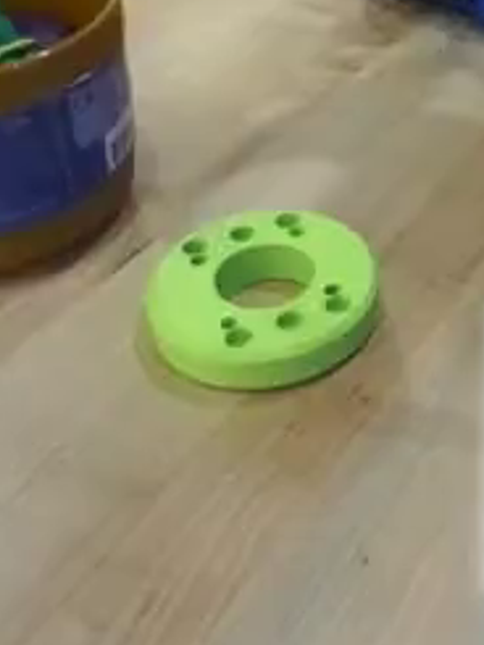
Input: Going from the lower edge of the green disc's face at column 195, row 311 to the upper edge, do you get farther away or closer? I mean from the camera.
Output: farther away
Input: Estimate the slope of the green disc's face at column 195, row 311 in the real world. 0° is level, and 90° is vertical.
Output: 1 deg
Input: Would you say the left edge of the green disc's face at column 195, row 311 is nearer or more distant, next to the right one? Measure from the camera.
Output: more distant
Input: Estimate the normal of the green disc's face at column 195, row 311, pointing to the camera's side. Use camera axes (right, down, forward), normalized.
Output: [-0.14, -0.71, -0.69]
